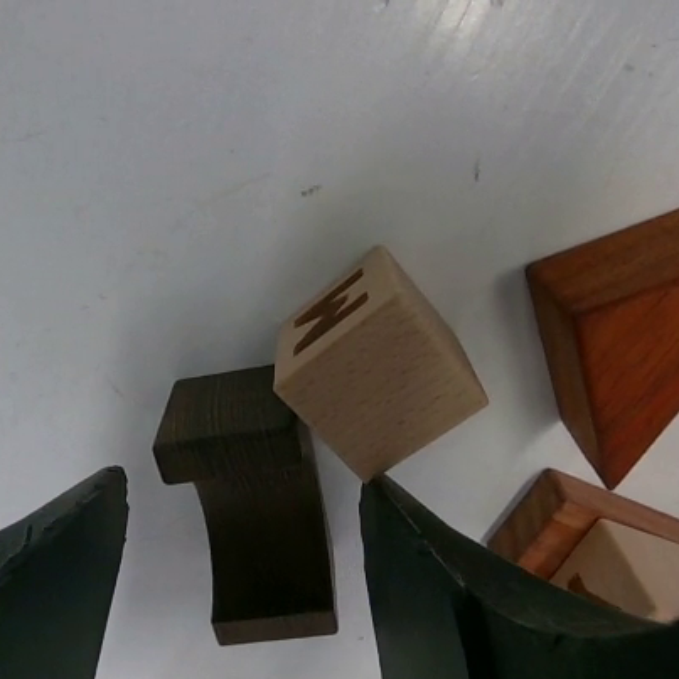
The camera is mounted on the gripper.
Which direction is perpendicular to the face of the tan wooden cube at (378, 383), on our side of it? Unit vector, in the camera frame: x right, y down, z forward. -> [0.08, 0.39, -0.92]
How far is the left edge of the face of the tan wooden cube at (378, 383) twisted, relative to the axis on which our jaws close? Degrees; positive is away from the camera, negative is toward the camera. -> 1
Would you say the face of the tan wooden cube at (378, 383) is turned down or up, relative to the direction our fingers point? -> Up
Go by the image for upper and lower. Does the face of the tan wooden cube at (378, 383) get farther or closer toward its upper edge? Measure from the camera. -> Closer
